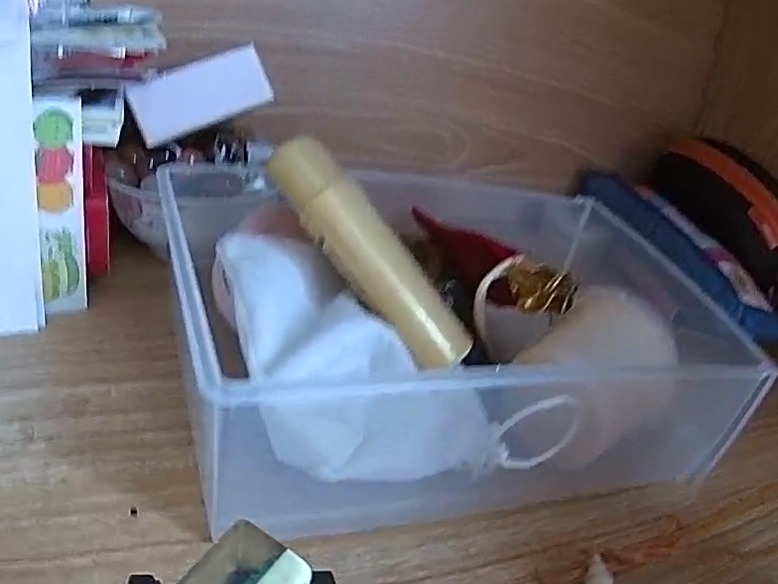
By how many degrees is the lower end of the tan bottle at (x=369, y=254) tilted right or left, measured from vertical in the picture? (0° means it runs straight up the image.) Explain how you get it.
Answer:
Ends: lower (x=452, y=366); upper (x=280, y=146)
Result: right by 38 deg
